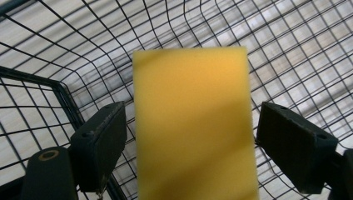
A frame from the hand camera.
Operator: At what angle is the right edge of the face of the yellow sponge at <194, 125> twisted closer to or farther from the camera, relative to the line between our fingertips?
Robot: 0 degrees
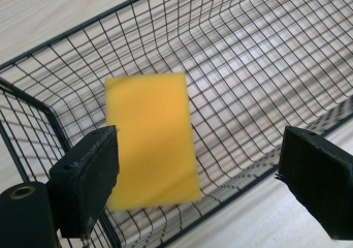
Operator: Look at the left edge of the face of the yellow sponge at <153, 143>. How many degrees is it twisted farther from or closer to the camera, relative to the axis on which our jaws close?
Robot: 1 degree closer
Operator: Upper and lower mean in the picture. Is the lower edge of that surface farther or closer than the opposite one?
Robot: Closer
